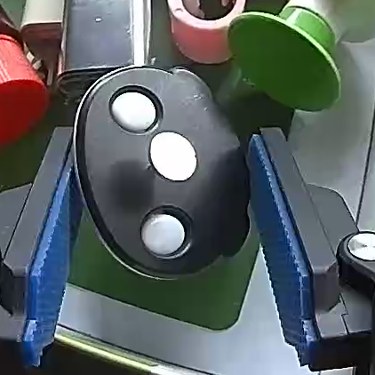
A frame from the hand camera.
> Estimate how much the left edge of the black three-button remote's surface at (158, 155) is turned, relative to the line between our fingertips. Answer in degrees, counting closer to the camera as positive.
15
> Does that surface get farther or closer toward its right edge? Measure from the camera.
farther
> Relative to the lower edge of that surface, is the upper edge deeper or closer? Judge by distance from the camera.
deeper
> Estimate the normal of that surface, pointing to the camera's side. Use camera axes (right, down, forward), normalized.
[0.31, -0.22, -0.93]
